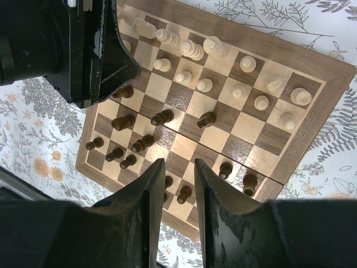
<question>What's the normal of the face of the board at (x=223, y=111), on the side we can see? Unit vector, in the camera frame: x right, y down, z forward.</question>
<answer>[-0.33, 0.23, -0.92]</answer>
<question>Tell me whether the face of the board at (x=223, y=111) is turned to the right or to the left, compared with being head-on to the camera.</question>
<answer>to the left</answer>
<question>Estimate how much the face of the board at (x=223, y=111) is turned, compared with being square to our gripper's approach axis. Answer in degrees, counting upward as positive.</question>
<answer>36</answer>
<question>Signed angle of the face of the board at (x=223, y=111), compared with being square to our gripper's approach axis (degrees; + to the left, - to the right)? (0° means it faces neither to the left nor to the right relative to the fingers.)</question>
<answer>23</answer>
